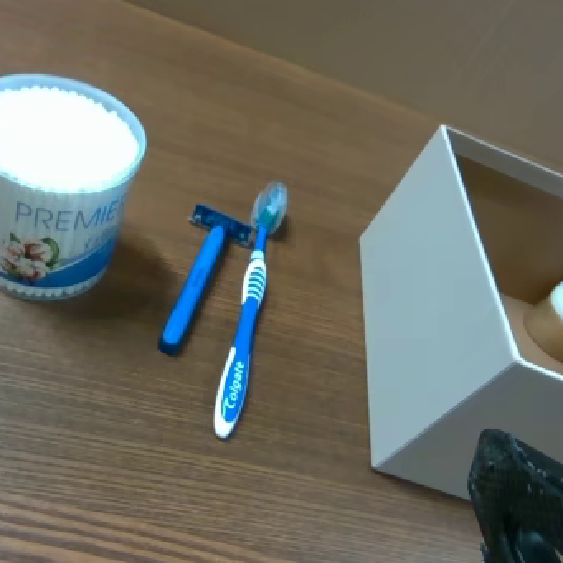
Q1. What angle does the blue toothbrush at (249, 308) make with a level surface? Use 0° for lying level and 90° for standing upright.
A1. 1°

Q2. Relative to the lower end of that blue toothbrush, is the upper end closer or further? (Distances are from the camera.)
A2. further

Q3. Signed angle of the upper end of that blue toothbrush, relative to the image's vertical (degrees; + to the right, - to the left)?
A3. 11

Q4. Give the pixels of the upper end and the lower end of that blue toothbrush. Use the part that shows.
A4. (273, 181) and (224, 439)

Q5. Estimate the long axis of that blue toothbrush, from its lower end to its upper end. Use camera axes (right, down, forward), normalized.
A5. (0.10, -0.70, 0.70)

